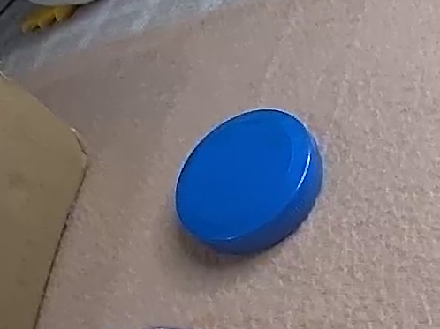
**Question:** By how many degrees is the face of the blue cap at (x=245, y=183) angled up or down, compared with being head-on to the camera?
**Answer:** Up by 32°.

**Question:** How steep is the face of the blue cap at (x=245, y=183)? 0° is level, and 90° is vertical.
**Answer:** 4°.

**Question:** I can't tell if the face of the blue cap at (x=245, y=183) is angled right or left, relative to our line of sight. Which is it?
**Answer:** Left.

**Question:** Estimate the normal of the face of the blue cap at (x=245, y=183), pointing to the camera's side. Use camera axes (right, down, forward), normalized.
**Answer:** [-0.49, -0.50, -0.72]

